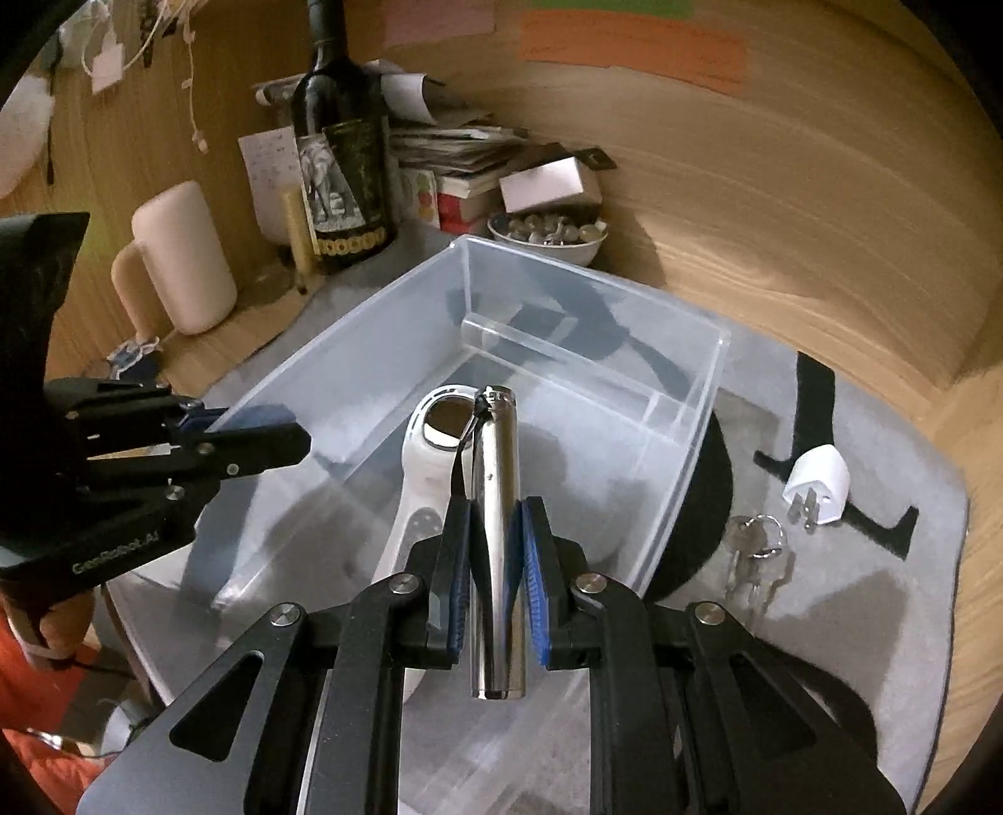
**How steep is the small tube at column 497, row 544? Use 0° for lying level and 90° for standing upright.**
9 degrees

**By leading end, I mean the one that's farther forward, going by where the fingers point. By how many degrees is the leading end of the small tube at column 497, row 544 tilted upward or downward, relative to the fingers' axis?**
44 degrees up

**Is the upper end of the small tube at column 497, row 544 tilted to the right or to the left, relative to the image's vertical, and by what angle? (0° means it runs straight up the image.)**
0 degrees

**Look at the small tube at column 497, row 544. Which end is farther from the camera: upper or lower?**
Upper

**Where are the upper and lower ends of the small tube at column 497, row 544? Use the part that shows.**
column 496, row 386 and column 497, row 699

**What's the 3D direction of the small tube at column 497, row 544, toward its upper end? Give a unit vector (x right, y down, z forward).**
(-0.01, -0.85, 0.53)

